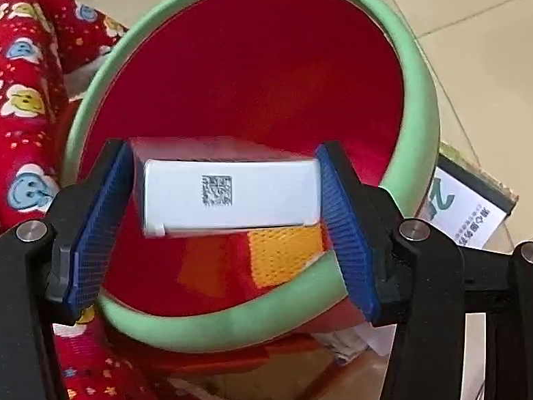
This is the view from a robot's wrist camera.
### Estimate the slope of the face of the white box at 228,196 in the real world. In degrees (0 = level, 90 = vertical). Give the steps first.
Normal (right, down, forward): x=0.22, y=0.05, z=-0.97
Up: x=-0.33, y=-0.38, z=-0.87
Result: 42 degrees

